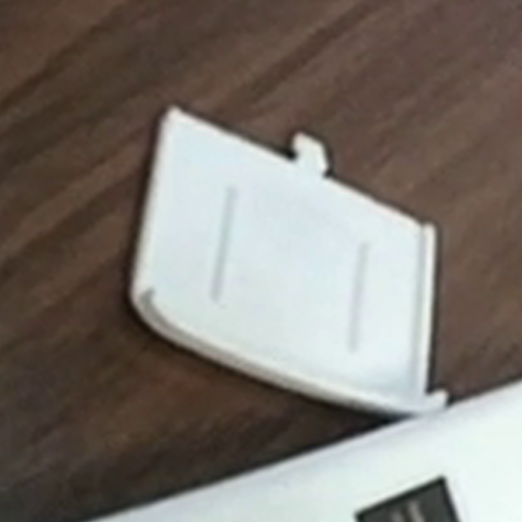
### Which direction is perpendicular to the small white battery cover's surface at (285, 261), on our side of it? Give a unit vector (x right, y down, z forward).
[0.57, -0.33, -0.76]

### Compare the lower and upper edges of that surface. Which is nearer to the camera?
lower

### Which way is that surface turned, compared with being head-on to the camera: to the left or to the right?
right

